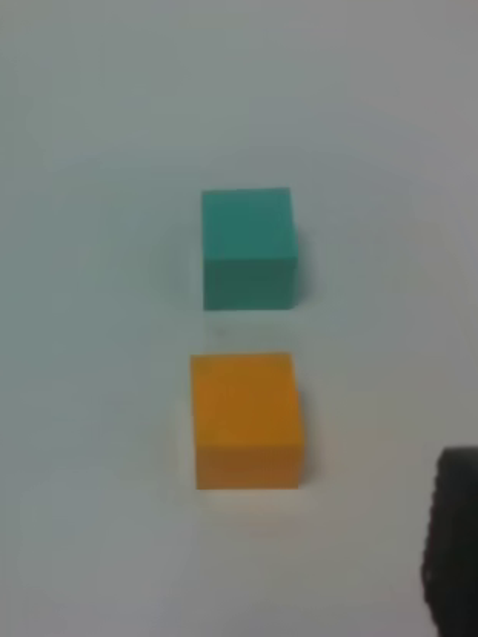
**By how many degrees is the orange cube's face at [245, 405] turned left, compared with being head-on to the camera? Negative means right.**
-3

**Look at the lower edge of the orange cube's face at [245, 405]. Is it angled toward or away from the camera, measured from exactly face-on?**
Toward.

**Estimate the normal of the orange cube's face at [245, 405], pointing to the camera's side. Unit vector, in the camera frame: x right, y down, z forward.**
[0.04, -0.53, -0.85]

